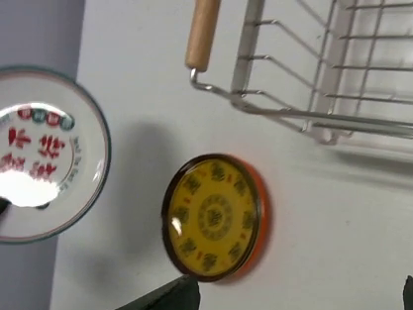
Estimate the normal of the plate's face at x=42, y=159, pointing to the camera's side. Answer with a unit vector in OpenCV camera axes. (-0.25, -0.24, -0.94)
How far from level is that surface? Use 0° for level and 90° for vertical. 33 deg
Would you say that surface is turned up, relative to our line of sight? yes
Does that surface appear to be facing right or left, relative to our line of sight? left
